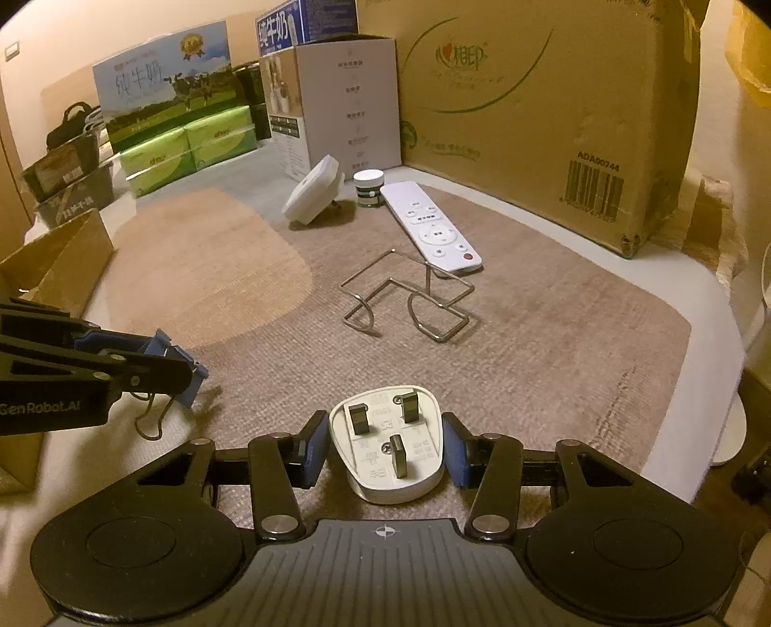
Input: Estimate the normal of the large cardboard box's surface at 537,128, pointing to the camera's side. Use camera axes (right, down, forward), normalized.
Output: (-0.79, 0.45, -0.42)
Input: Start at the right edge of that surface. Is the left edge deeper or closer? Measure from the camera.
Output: deeper
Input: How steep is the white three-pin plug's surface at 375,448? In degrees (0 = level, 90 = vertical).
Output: 1 degree
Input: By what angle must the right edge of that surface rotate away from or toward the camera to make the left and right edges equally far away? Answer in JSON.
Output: {"turn": "away", "degrees": 6}
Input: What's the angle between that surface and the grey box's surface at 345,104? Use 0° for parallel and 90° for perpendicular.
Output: 88 degrees
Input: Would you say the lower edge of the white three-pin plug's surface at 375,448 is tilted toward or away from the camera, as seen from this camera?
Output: toward
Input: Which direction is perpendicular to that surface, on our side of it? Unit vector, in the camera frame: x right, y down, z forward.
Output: (-0.07, -0.73, -0.68)
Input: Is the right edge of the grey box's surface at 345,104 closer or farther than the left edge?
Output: farther
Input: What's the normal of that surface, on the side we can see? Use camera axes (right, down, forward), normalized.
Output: (0.56, 0.51, -0.65)
